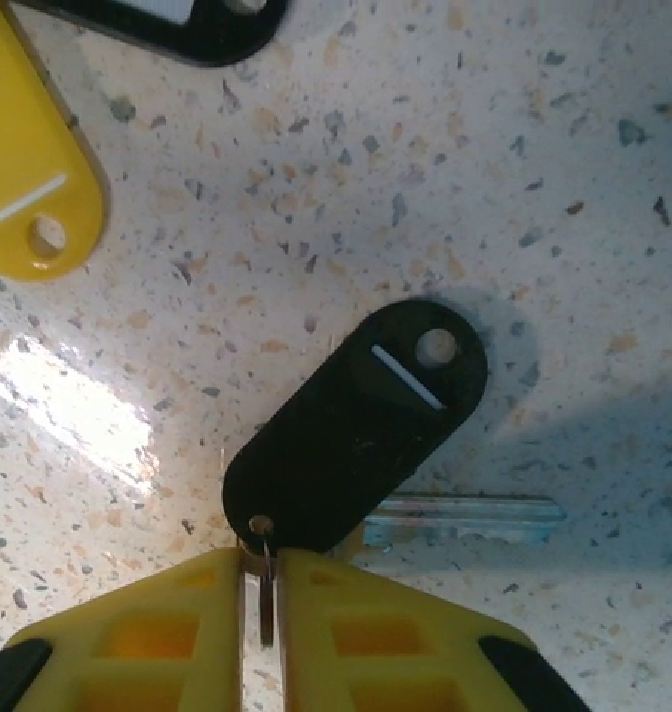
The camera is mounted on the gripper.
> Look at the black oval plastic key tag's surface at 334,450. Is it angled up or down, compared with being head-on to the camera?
down
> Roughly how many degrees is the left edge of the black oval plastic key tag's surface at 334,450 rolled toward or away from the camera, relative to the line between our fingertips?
7° away from the camera
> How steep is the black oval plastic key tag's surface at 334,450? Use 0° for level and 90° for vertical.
3°
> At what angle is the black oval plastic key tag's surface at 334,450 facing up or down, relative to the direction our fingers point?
14° up
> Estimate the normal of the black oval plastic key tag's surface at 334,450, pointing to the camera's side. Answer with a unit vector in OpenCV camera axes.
[0.01, 0.21, -0.98]
